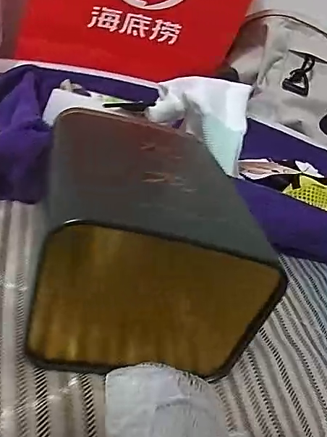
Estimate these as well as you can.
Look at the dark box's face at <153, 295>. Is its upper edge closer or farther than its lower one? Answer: Closer.
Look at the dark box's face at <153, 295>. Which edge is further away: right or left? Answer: The right edge.
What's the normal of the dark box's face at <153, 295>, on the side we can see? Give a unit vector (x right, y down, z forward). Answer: (0.15, 0.51, -0.85)
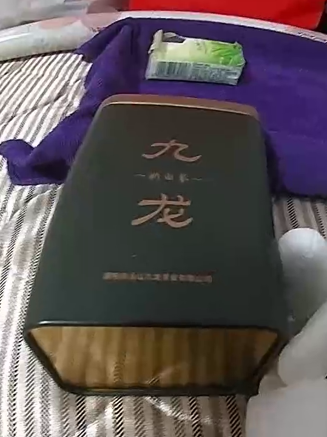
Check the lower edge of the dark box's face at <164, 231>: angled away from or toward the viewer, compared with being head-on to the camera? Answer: Toward the viewer.
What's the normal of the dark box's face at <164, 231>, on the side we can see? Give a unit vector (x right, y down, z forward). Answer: (0.03, -0.68, -0.74)
